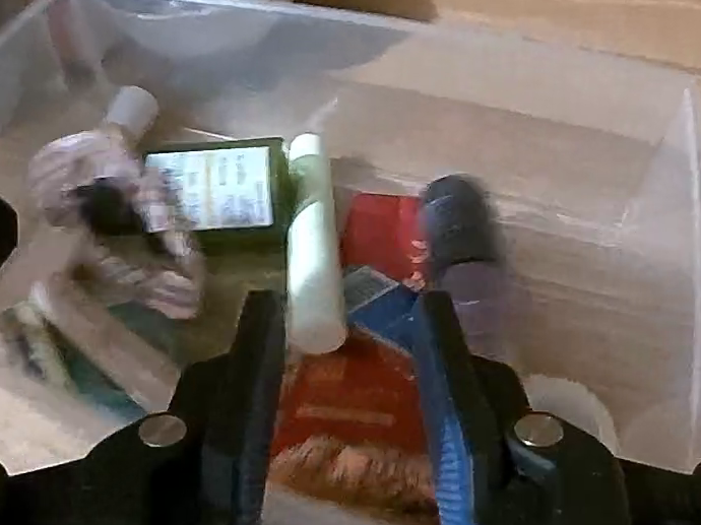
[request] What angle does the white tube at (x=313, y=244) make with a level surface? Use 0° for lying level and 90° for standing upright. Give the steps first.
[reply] Ends: upper (x=309, y=134); lower (x=317, y=353)
Axis, lower to upper (right, down, forward): (-0.07, -0.73, 0.68)
Up: (-0.05, -0.58, -0.81)
Result: 7°
